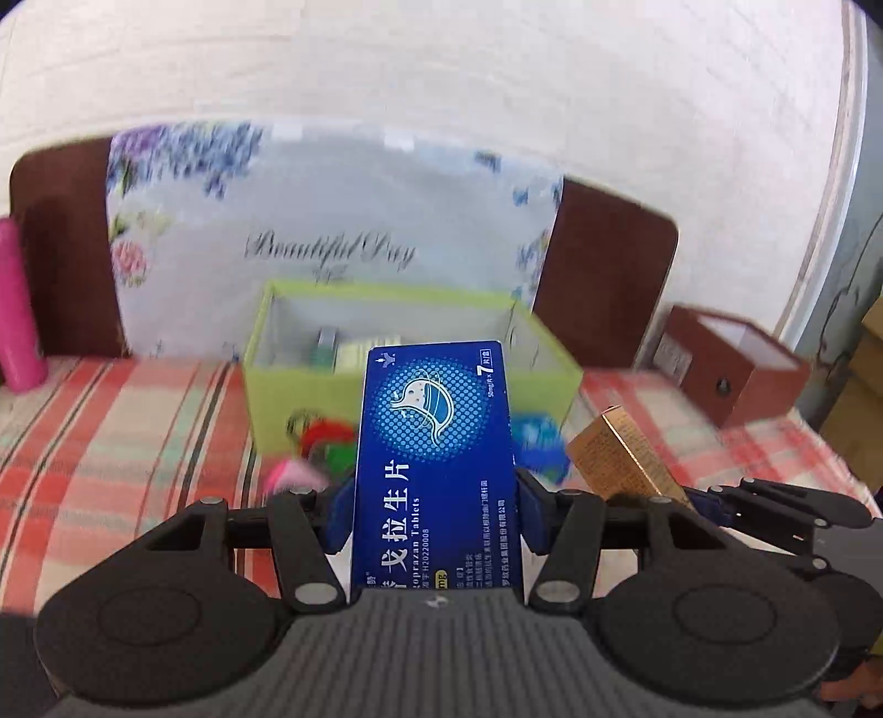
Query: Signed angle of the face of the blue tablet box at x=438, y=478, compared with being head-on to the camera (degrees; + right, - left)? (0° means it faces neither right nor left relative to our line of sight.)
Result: -2
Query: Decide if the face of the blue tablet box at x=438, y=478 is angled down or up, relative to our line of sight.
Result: up
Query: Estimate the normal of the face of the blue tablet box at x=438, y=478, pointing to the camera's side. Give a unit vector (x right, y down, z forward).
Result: [-0.02, -0.56, -0.83]
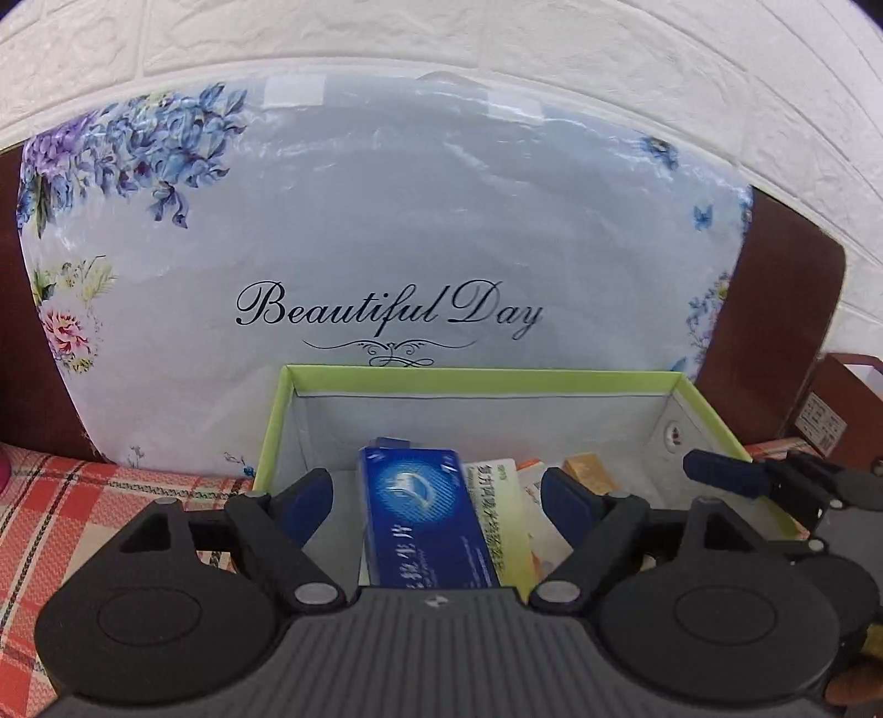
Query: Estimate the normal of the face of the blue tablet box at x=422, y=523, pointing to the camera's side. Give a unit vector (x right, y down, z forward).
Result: [0.18, -0.84, -0.50]
